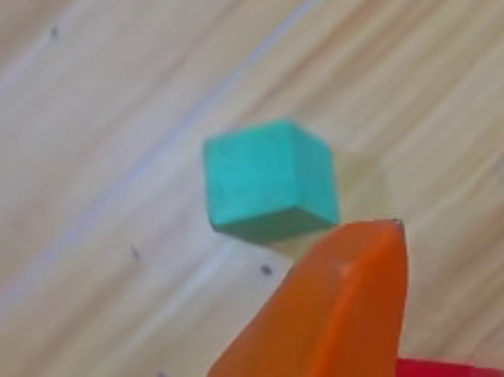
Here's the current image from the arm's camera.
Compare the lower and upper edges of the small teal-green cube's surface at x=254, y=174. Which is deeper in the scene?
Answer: upper
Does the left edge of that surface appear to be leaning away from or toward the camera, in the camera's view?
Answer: away
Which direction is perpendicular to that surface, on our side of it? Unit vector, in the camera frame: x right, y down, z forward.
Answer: (-0.50, -0.25, -0.83)
